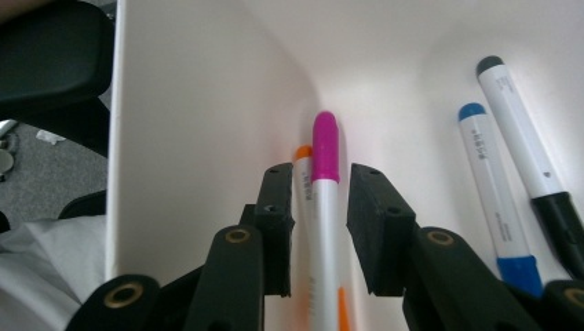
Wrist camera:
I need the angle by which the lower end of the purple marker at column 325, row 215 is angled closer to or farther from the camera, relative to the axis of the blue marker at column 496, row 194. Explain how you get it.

Ends: lower column 324, row 330; upper column 325, row 112
Axis, upper to lower (right, down, forward): (-0.04, 0.94, -0.33)
Other ends: lower column 525, row 297; upper column 470, row 103
Other axis, upper to lower: (0.09, 0.95, -0.28)
Result: closer by 4 degrees

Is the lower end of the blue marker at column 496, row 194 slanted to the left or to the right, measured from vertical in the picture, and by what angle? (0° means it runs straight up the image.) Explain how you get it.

Ends: lower column 525, row 297; upper column 470, row 103
Result: right by 16 degrees

